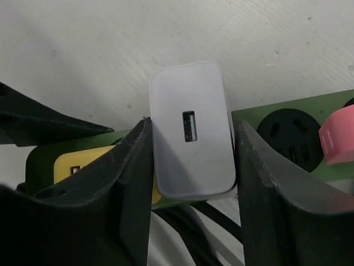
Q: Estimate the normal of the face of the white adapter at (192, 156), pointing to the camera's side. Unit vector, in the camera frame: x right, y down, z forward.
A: (-0.13, -0.13, -0.98)
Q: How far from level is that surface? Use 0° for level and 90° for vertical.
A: 18°.
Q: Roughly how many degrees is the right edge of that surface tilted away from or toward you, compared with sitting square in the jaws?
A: 4° toward.
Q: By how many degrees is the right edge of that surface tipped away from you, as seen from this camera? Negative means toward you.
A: -5
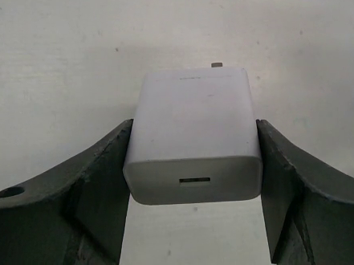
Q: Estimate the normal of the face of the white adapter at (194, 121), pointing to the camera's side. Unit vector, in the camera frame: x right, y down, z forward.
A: (-0.11, -0.65, -0.75)
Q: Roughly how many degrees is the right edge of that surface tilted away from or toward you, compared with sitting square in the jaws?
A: 3° toward.
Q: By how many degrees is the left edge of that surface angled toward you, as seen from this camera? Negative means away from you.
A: -6
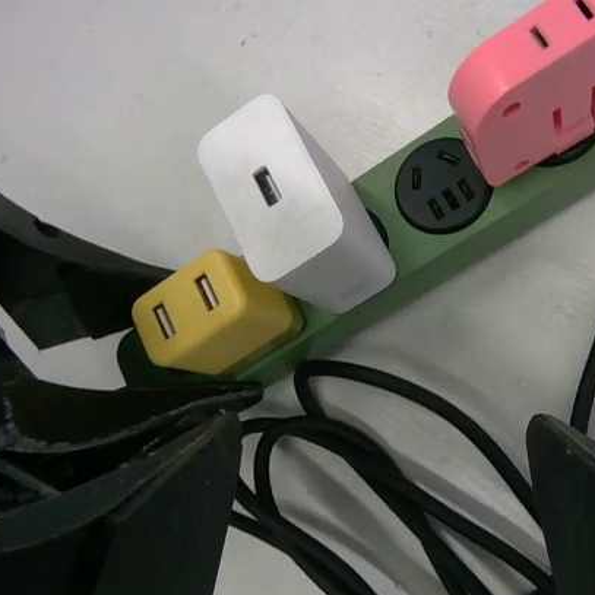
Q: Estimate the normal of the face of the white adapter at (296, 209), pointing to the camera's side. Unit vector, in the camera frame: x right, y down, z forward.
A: (-0.44, -0.13, -0.89)
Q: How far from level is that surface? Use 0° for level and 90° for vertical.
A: 2°.
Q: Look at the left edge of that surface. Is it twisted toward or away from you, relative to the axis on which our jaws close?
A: Away.
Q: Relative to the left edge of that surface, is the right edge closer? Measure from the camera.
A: Yes.
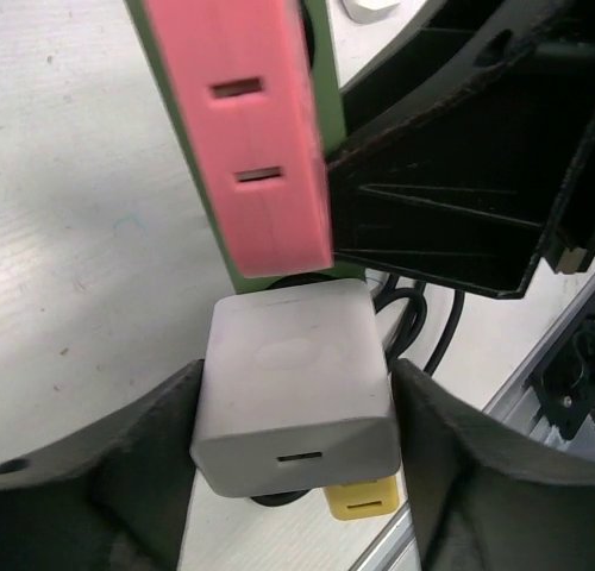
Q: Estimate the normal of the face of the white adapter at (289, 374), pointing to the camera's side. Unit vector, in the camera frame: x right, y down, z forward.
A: (-0.19, -0.73, -0.66)
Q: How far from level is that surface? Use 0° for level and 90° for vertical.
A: 55°.
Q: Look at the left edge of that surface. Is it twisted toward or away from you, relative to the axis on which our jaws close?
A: Away.
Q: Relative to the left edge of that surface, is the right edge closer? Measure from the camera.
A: Yes.
